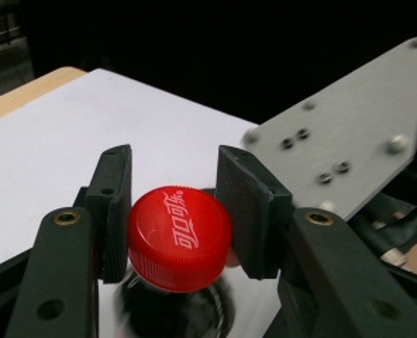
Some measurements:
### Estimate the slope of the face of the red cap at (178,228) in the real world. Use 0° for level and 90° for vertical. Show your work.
Normal (right, down, forward): x=0.17, y=-0.75, z=-0.64
Up: x=0.16, y=-0.72, z=-0.68
Result: 3°

